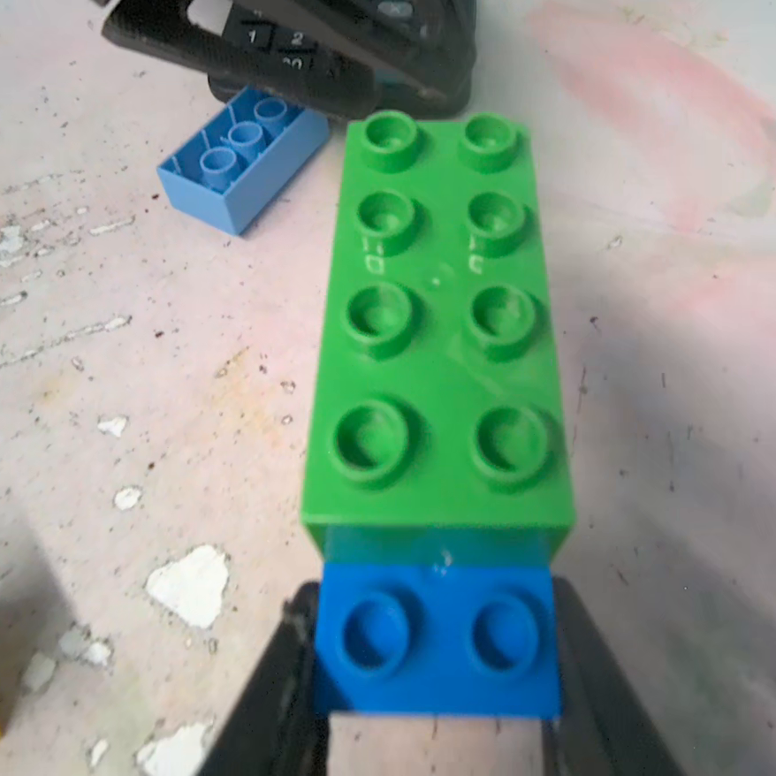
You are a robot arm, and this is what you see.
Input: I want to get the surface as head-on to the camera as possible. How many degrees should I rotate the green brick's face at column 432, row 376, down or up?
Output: Turn it 24 degrees down
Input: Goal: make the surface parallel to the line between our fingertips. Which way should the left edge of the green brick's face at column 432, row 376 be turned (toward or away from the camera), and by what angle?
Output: Turn it 2 degrees toward the camera
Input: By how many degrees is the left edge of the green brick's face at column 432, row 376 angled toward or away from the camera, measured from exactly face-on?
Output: 1 degree away
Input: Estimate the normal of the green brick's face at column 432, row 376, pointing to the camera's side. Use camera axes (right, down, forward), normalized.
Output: x=-0.08, y=-0.40, z=-0.91
